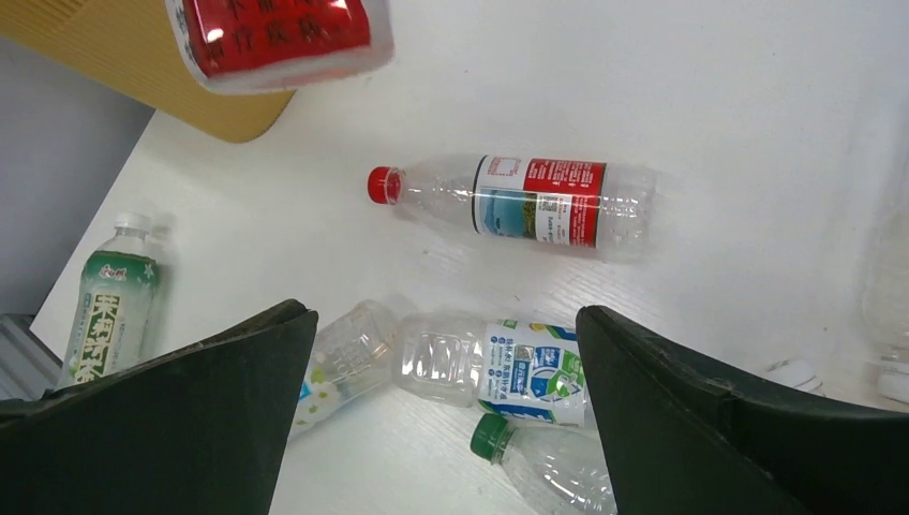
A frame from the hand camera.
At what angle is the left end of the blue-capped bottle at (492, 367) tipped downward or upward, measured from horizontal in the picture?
10° up
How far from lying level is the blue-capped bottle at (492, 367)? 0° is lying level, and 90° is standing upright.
4°
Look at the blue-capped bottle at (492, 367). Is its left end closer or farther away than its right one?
Farther away
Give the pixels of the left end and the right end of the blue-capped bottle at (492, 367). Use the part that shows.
(389, 349) and (600, 385)
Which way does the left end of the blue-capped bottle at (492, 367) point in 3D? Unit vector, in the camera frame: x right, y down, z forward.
x=-0.92, y=-0.07, z=0.38
